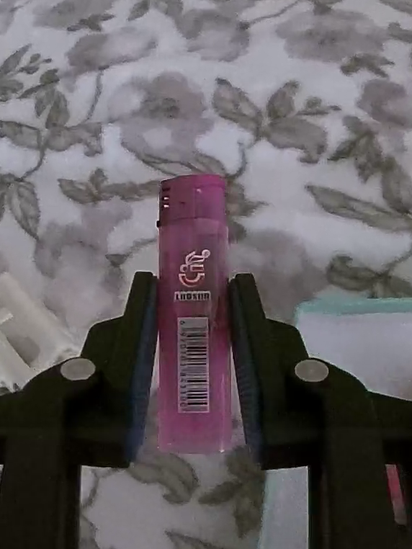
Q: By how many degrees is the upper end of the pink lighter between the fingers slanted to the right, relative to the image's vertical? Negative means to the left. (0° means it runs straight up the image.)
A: -1
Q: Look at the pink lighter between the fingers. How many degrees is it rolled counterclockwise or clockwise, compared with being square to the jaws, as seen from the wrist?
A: CCW by 1°.
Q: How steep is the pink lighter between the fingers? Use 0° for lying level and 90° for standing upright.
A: 6°.
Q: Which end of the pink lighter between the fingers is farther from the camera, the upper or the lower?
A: Upper.
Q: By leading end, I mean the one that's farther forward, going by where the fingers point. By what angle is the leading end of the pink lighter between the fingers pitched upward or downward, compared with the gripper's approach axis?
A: Up by 48°.
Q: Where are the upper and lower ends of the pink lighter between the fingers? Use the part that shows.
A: (x=190, y=174) and (x=196, y=453)
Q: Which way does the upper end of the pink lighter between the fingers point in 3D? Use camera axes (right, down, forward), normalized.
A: (-0.03, -0.97, 0.23)
